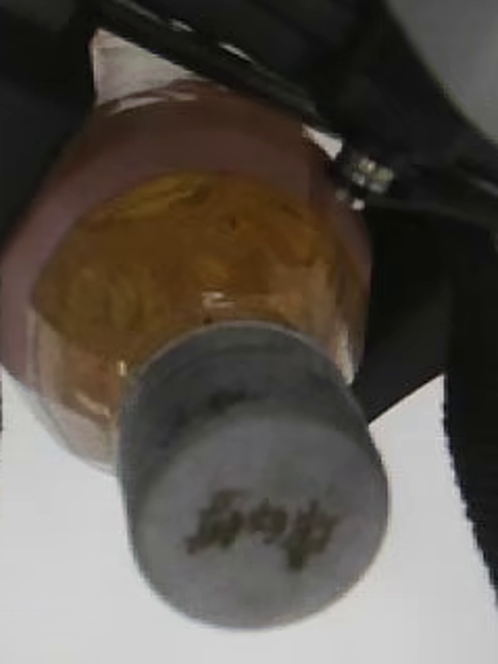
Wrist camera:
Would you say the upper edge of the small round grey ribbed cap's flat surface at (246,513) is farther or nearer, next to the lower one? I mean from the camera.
Nearer

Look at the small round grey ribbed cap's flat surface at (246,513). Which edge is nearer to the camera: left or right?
The left edge

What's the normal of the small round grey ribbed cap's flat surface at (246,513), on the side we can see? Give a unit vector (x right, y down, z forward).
(0.22, 0.38, -0.90)

